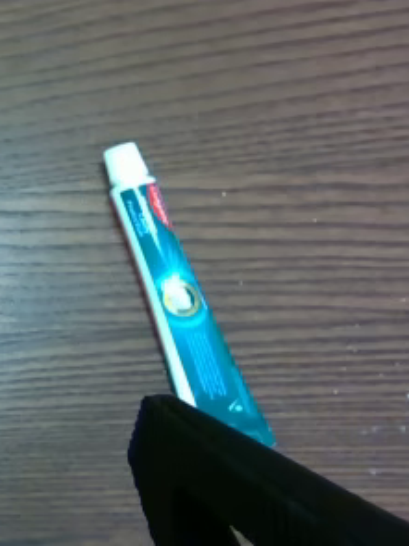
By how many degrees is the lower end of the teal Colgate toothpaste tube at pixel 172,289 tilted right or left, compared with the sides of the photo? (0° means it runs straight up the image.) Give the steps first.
Ends: lower 236,451; upper 116,147
Result: 22° right.
